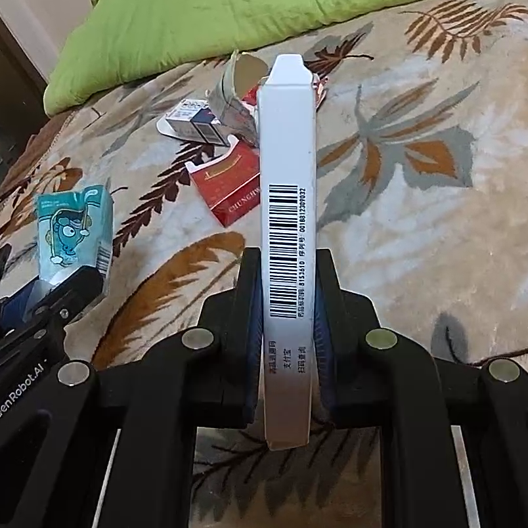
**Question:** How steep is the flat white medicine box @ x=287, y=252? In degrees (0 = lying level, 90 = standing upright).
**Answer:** 52 degrees

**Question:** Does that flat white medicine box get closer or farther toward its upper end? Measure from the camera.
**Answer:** closer

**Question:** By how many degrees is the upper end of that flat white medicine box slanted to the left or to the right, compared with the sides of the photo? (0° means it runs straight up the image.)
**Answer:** 0 degrees

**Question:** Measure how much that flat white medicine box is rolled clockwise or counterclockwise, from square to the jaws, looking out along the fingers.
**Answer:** CCW by 1 degree

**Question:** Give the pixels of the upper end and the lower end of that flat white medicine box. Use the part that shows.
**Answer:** x=285, y=53 and x=288, y=449

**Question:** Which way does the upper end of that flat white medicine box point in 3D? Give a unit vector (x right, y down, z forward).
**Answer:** x=-0.02, y=-0.93, z=-0.37

